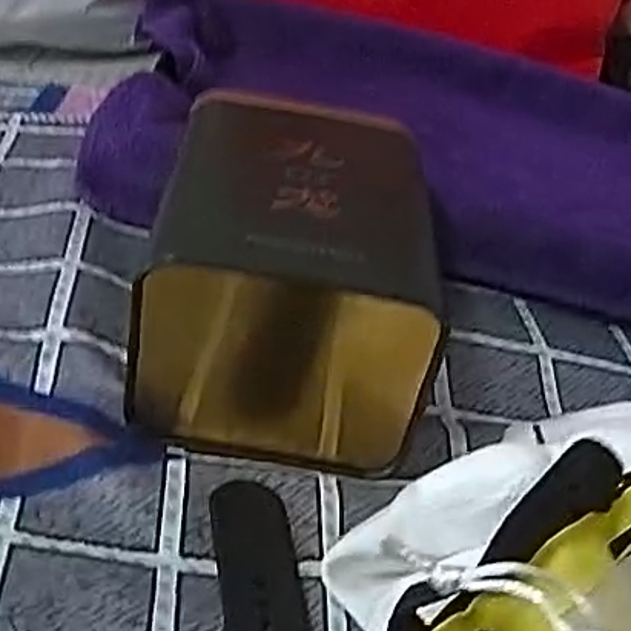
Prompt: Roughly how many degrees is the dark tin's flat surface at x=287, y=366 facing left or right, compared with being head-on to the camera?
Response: left by 4 deg

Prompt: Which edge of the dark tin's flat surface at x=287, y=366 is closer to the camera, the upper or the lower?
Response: upper

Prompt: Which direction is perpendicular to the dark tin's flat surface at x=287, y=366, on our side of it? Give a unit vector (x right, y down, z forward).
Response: x=-0.03, y=0.57, z=-0.82

